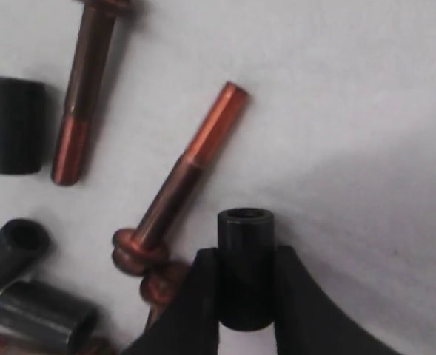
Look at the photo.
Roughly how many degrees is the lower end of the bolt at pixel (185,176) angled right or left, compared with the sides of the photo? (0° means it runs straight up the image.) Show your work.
Ends: lower (126,273); upper (239,87)
Result: 31° left
